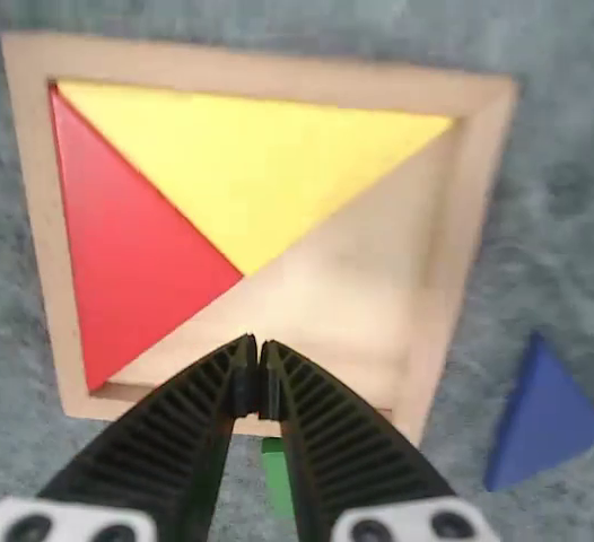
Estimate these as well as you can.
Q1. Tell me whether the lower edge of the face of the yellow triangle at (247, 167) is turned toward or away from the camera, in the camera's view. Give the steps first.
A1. Normal (right, down, forward): (-0.02, 0.47, -0.88)
Result: away

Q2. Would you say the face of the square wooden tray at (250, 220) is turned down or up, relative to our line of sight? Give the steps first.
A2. Normal (right, down, forward): (0.00, 0.49, -0.87)
Result: down

